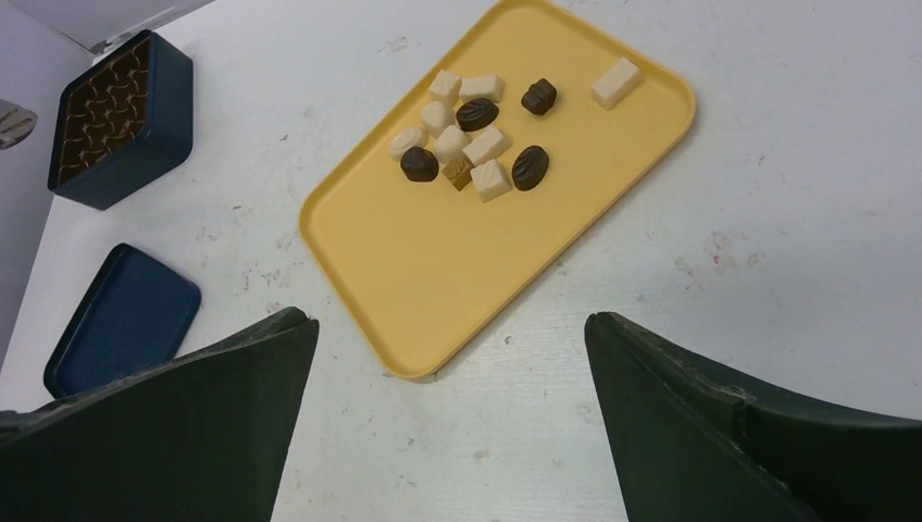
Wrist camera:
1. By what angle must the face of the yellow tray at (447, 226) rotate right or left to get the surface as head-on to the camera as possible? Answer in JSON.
{"turn": "right", "degrees": 27}
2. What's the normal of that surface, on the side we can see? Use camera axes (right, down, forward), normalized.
[-0.40, -0.29, -0.87]
